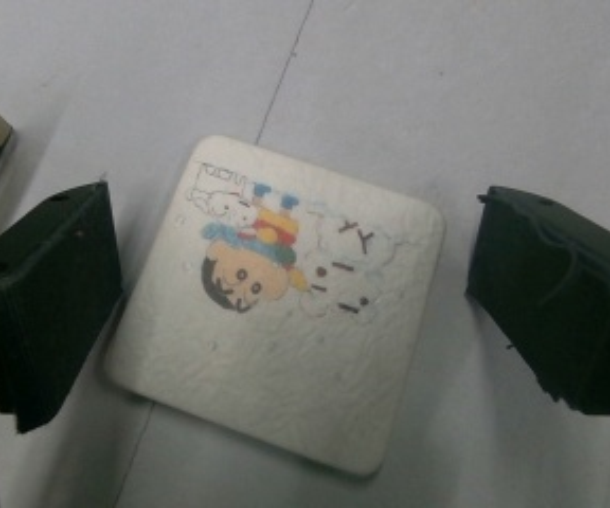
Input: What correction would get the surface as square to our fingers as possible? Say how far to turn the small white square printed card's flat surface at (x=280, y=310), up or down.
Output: Turn it down by 30 degrees
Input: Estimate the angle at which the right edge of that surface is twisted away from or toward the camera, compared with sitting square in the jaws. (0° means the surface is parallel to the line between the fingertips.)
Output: Away by 2 degrees
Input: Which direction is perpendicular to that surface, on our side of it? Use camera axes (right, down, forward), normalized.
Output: x=0.11, y=-0.22, z=-0.97
